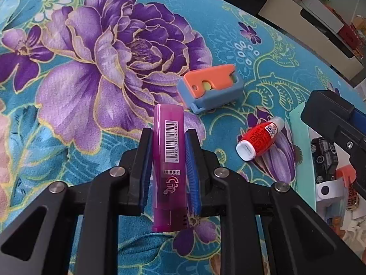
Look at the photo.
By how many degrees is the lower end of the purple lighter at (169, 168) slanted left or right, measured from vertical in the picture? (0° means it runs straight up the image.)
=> 1 degree right
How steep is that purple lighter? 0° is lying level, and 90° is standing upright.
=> 6 degrees
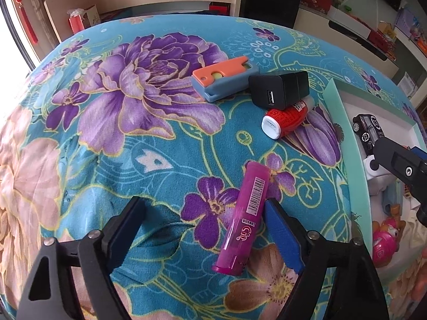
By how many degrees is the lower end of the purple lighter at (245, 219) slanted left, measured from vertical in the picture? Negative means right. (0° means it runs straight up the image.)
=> 17
